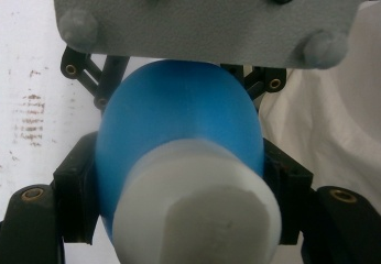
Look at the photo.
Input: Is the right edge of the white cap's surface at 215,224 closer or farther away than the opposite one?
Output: farther away
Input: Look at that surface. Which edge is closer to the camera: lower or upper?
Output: upper
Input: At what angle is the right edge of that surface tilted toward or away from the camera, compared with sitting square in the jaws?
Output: away by 3 deg
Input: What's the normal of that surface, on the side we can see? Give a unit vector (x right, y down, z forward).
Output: (0.22, 0.22, -0.95)
